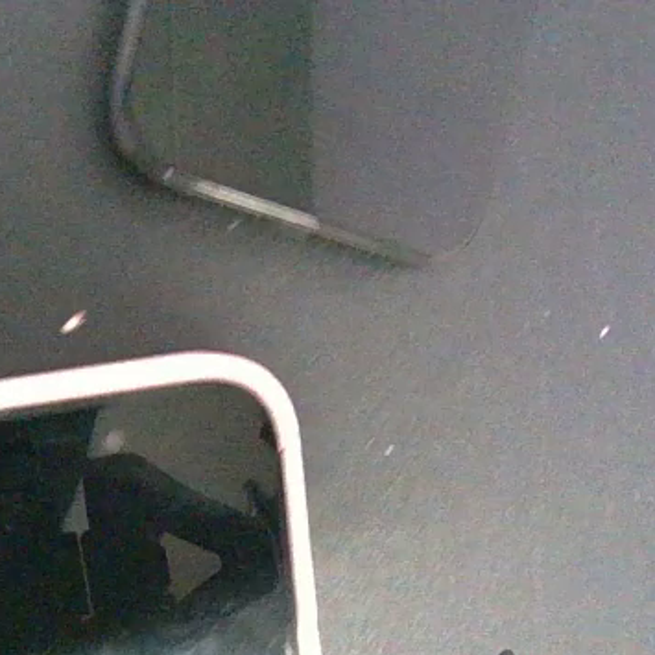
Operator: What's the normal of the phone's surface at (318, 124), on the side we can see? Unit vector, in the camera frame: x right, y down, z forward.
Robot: (0.55, 0.02, -0.84)
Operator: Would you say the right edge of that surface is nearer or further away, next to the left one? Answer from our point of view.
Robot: further away
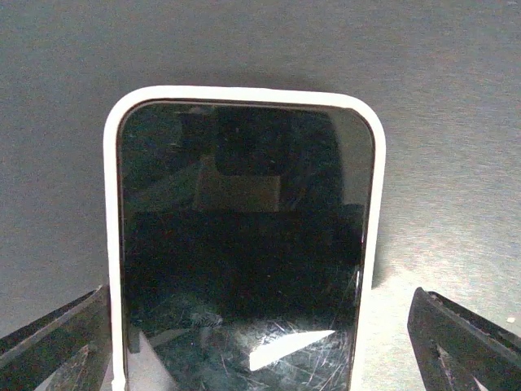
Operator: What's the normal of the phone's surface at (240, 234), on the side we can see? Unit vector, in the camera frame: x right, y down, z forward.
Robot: (0.07, 0.16, -0.98)
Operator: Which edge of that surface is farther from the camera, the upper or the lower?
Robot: the lower edge
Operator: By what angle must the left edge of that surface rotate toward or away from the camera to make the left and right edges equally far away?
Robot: turn it away from the camera by 1°
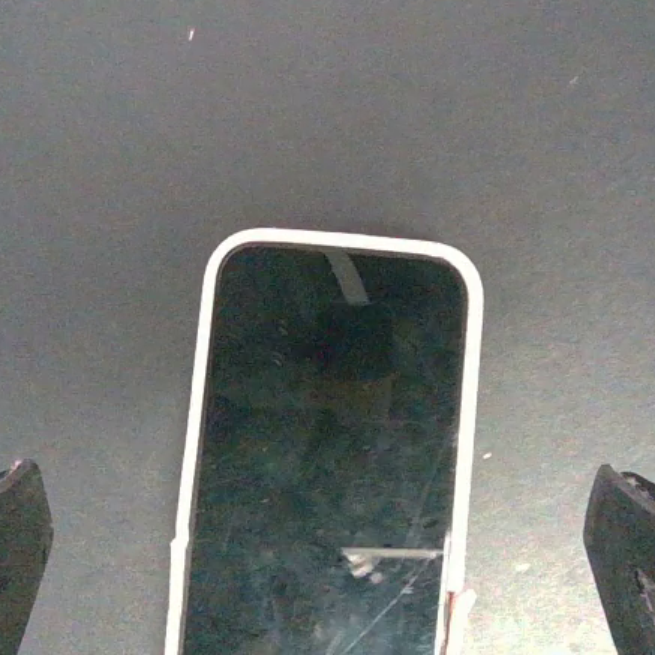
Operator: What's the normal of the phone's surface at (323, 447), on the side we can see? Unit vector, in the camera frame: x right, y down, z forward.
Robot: (0.03, 0.01, -1.00)
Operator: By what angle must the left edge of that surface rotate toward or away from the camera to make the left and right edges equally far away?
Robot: turn it away from the camera by 1°
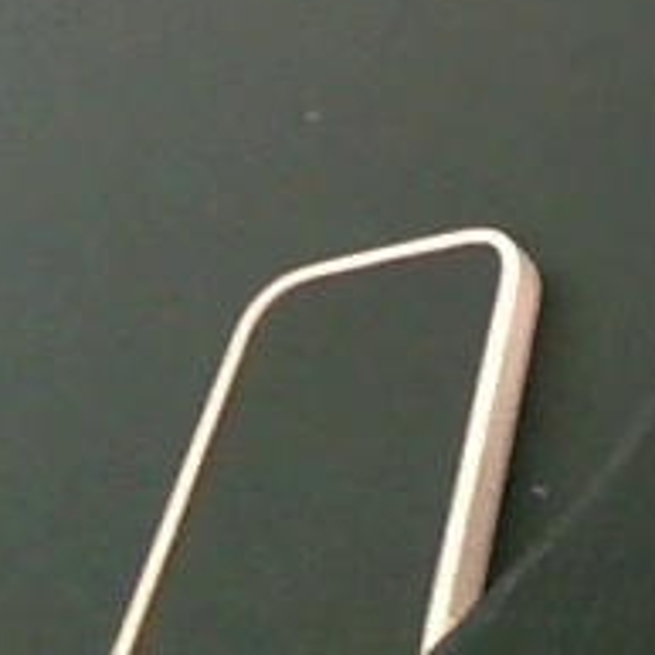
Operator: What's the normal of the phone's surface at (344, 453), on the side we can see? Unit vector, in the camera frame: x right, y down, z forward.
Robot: (-0.61, -0.45, -0.65)
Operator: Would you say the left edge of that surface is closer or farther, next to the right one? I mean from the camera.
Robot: farther
